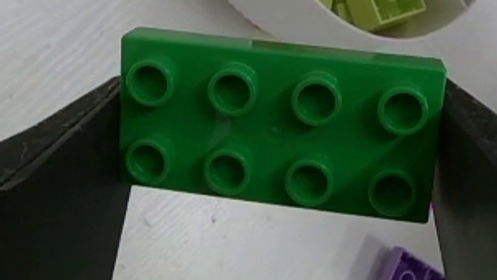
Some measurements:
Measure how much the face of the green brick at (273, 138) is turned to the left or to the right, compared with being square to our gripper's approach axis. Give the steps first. Normal (right, down, forward): x=-0.18, y=0.30, z=-0.94
Fingers: x=0.04, y=-0.88, z=0.48
Result: 8° left.
